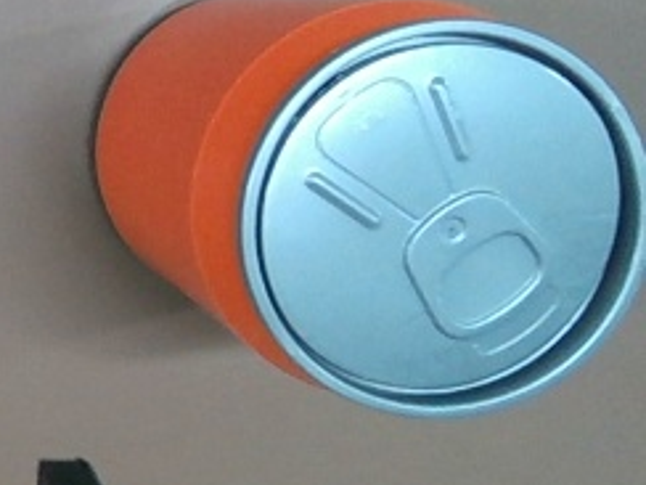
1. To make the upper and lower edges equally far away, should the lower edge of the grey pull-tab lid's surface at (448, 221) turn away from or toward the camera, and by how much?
Turn it toward the camera by 16 degrees
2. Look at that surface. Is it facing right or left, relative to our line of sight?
Right
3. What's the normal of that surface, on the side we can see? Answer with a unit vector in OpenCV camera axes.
(0.44, 0.26, -0.86)
